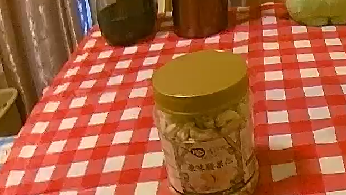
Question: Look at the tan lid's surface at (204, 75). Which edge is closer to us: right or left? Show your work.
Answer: Normal (right, down, forward): x=-0.18, y=-0.85, z=-0.50
Result: The right edge

